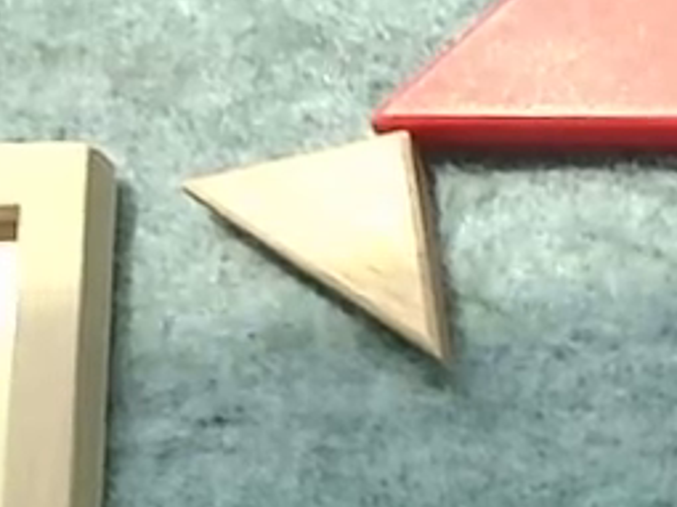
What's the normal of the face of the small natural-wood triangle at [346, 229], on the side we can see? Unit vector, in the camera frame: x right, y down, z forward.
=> x=-0.35, y=-0.35, z=-0.87
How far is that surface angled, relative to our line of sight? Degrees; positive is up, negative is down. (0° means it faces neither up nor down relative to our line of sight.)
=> 23
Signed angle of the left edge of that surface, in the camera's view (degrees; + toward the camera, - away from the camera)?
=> -22
